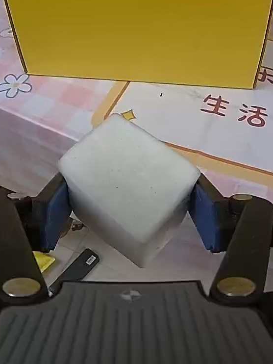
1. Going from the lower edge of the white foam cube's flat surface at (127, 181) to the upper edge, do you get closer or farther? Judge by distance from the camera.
farther
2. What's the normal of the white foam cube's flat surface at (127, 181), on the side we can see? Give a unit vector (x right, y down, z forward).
(-0.03, -0.49, -0.87)
